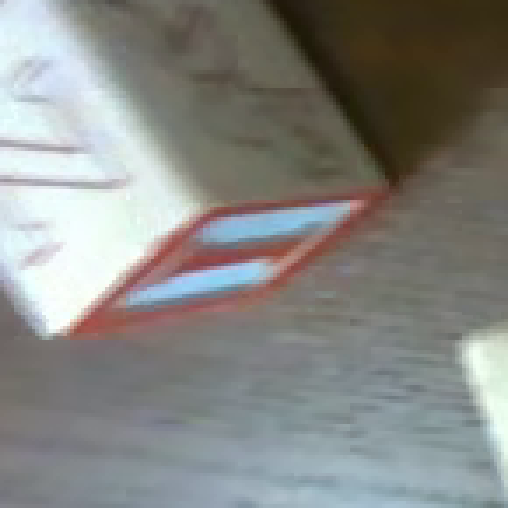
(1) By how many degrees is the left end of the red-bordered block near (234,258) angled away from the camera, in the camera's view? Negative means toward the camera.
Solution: 0
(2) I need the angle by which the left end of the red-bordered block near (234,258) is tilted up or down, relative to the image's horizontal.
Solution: Down by 23 degrees
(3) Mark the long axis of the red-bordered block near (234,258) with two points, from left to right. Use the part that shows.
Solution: (65,331) and (383,193)
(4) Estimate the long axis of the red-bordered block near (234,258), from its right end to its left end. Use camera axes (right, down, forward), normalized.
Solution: (-0.88, 0.47, -0.02)
